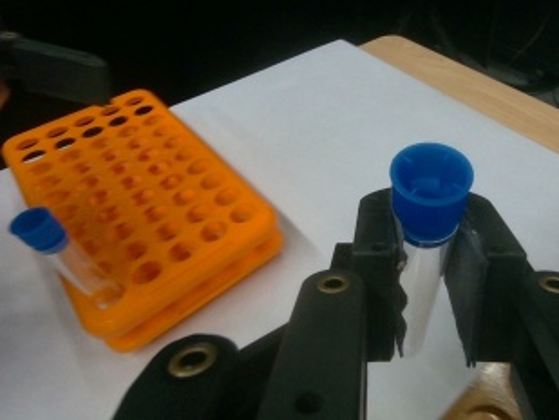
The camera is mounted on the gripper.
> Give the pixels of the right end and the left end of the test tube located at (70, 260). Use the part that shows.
(114, 302) and (20, 213)
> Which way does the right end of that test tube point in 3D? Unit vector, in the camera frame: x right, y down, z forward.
[0.05, 0.56, 0.83]
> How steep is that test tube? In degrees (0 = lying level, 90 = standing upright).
76 degrees
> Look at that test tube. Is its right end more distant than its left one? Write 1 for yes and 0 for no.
1
